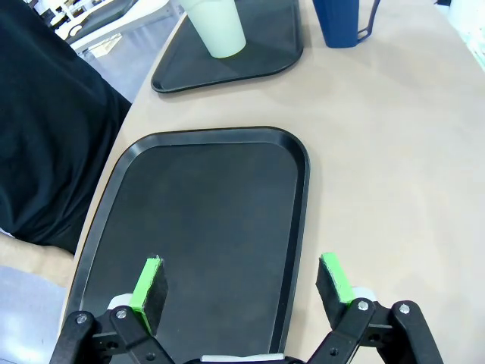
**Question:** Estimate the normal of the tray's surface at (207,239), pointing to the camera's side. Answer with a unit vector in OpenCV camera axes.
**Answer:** x=-0.29, y=-0.49, z=-0.82

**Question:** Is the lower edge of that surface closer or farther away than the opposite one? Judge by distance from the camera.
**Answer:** closer

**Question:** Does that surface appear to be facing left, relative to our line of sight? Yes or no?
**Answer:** yes

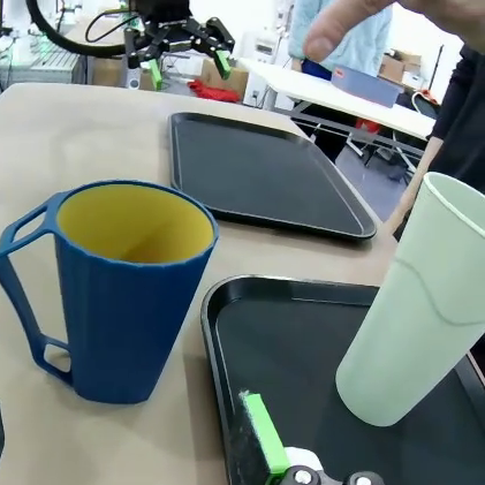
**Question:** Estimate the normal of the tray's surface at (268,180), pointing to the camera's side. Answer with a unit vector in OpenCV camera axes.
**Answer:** x=0.28, y=-0.81, z=-0.52

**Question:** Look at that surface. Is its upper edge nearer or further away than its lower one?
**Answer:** further away

